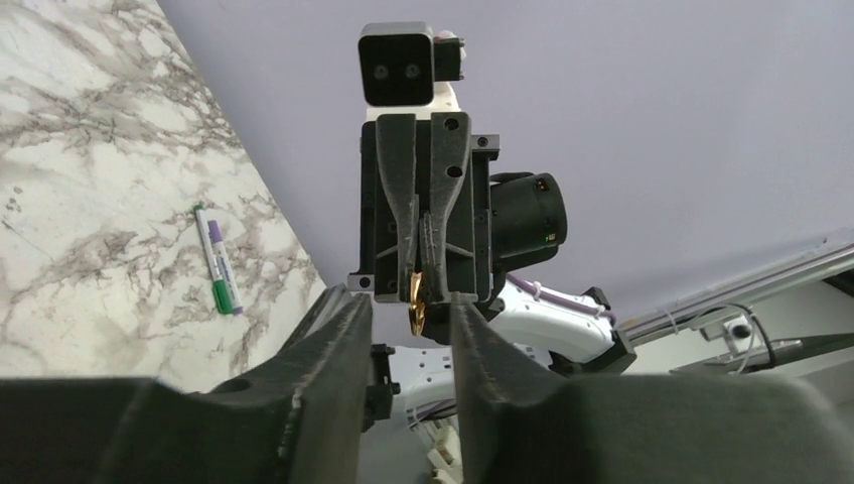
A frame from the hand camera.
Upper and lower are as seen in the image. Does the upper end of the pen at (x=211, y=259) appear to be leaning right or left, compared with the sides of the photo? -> left
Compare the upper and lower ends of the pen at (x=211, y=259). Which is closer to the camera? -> lower
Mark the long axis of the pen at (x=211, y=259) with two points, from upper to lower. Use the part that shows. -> (x=196, y=204) and (x=226, y=314)
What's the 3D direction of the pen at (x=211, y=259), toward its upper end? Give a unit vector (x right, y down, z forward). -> [-0.35, -0.91, 0.22]
